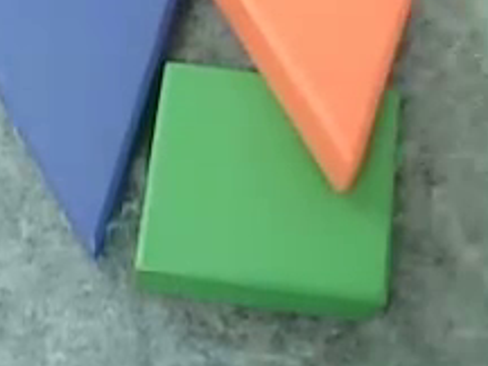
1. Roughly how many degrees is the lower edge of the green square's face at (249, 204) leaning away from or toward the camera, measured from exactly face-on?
Toward by 22 degrees
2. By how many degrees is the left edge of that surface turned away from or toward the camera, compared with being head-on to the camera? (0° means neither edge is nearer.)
Toward by 7 degrees
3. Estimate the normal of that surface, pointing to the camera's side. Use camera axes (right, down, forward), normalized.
[0.11, -0.39, -0.91]
